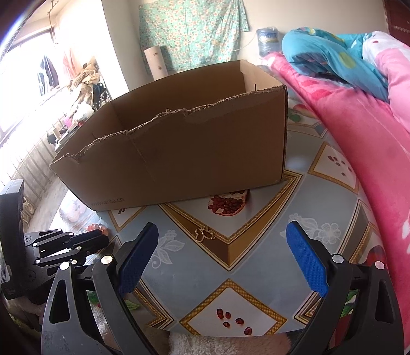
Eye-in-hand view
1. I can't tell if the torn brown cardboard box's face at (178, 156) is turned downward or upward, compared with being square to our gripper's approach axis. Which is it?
Downward.
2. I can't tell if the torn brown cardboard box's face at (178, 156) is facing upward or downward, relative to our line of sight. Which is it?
Downward.
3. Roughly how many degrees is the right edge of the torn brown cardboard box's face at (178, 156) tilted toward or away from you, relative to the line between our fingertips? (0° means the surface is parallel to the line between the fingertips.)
Away from me by 4 deg.
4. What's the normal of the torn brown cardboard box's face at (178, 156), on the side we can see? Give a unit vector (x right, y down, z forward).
[0.00, 0.73, -0.68]
